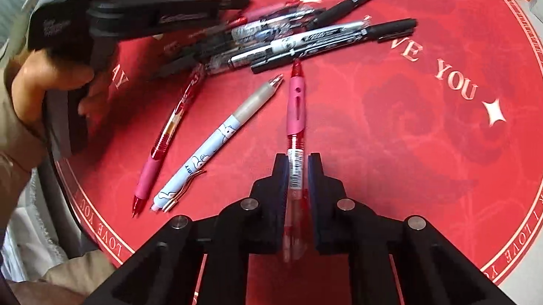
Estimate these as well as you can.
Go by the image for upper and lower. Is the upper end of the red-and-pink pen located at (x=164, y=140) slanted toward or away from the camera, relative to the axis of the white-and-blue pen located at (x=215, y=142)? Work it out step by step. Ends: upper (x=205, y=66); lower (x=133, y=217)
Axis, lower to upper (right, down, forward): x=0.41, y=-0.91, z=0.09
Other ends: upper (x=281, y=75); lower (x=153, y=210)
Other axis, lower to upper: x=0.68, y=-0.73, z=0.00
Result: Away.
